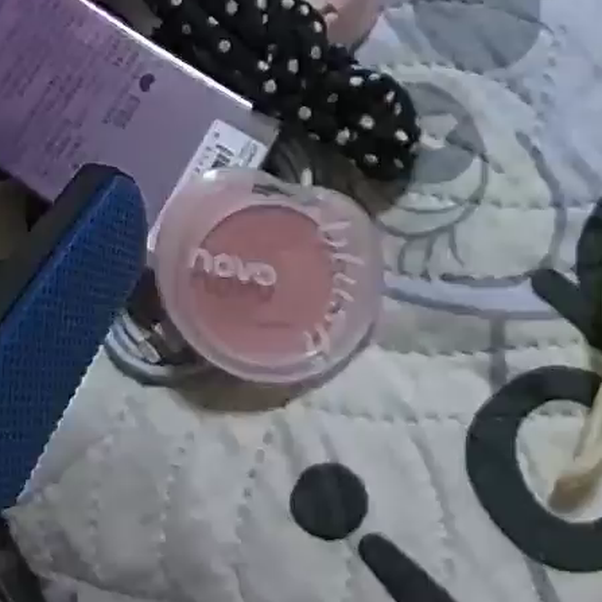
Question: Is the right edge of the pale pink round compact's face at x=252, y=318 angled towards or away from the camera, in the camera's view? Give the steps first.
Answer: Normal (right, down, forward): x=0.25, y=0.07, z=-0.97
Result: Away

